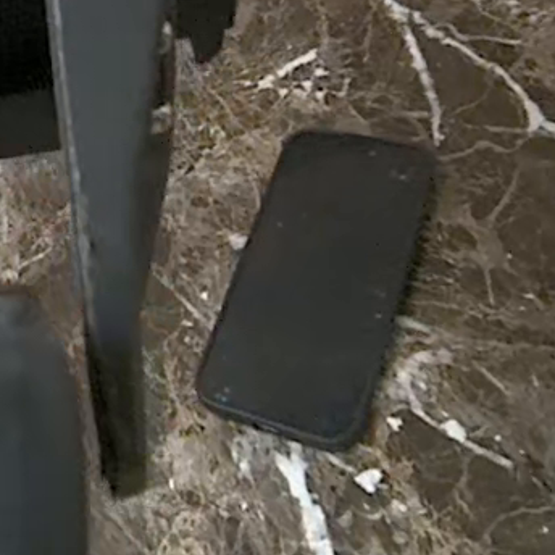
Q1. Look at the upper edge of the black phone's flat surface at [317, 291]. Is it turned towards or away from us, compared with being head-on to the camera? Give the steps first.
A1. Normal (right, down, forward): x=-0.18, y=-0.55, z=-0.81
Result: Away.

